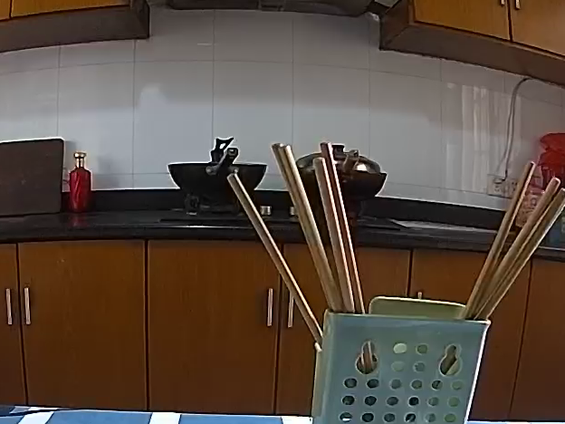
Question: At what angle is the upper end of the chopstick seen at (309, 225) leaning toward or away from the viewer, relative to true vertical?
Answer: toward the viewer by 14 degrees

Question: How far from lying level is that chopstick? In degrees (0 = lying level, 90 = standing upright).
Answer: 65 degrees

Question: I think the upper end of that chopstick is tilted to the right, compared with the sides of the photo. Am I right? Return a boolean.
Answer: false

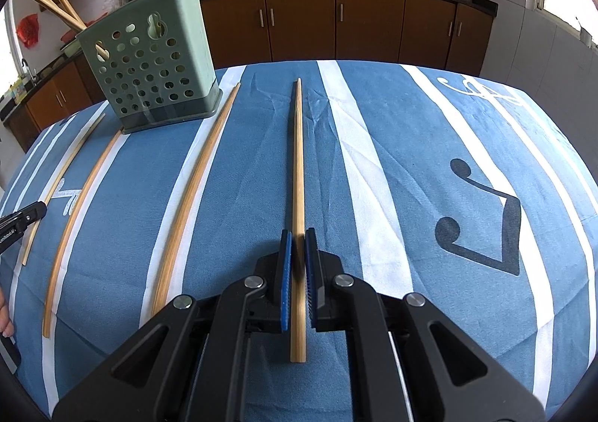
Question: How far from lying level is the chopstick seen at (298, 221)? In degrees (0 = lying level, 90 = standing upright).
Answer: 0 degrees

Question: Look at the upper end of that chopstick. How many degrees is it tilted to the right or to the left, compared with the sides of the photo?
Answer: 0 degrees

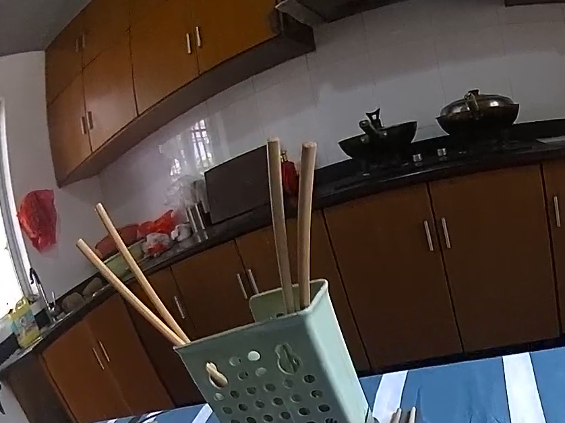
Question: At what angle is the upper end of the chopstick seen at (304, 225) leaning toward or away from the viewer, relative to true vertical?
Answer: toward the viewer by 23 degrees

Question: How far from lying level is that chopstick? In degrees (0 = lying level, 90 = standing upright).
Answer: 63 degrees

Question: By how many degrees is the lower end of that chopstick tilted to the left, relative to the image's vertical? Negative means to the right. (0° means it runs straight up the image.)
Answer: 2

